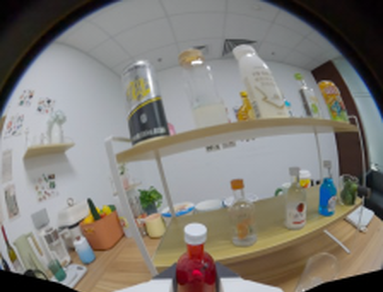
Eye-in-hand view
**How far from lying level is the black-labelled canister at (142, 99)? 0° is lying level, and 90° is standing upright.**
87 degrees

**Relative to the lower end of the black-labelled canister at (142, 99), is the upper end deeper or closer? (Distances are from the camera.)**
deeper

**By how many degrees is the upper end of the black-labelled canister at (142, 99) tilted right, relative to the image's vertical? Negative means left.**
-13

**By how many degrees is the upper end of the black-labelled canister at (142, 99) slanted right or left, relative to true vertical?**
left by 2 degrees

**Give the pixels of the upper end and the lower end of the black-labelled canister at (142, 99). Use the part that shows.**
(134, 61) and (152, 139)

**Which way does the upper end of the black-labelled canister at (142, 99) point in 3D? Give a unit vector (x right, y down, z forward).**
x=-0.27, y=-0.96, z=0.09

